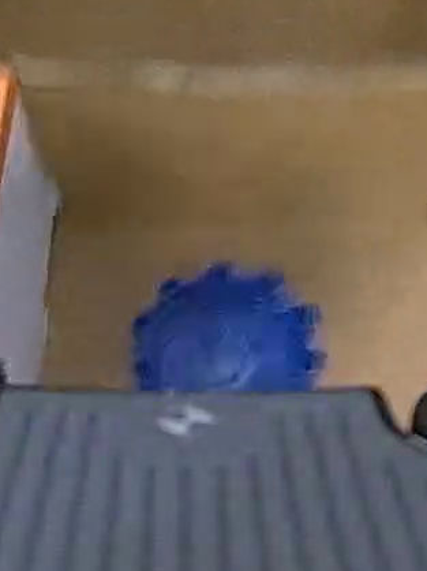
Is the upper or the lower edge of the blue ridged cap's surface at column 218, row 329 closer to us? The lower edge
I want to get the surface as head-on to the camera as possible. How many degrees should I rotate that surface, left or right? 0°
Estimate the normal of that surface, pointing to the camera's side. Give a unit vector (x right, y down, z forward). (0.00, -0.45, -0.89)
